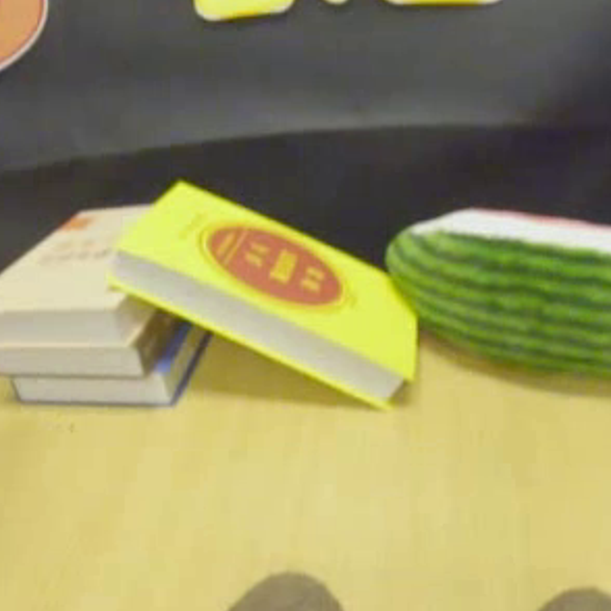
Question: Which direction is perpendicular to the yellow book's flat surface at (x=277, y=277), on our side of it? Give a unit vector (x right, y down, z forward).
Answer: x=0.41, y=-0.78, z=-0.48

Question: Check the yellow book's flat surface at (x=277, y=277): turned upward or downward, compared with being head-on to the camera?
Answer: Up

